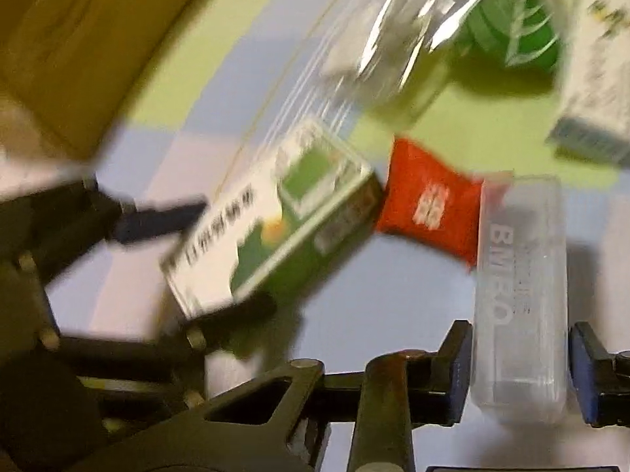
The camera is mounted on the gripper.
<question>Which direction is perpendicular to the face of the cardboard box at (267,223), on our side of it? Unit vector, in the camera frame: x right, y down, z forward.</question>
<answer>(-0.38, -0.42, -0.82)</answer>
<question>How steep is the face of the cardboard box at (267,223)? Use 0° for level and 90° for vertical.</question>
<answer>2°</answer>
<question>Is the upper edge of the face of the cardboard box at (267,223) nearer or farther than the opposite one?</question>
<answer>Farther</answer>
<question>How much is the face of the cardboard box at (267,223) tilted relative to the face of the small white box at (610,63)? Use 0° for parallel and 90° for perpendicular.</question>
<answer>16°</answer>
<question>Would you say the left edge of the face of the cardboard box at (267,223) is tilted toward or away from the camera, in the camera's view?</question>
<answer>Away from the camera</answer>
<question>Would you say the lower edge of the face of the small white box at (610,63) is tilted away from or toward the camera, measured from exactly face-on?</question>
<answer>Toward the camera</answer>
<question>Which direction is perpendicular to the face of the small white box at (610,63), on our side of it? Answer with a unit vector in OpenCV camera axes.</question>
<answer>(-0.13, -0.37, -0.92)</answer>
